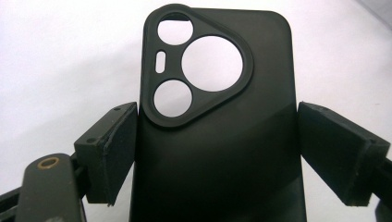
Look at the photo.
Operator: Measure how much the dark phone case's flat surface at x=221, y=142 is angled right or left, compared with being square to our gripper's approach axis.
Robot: 3° left
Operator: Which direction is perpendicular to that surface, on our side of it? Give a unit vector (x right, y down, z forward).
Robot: (-0.05, -0.19, -0.98)
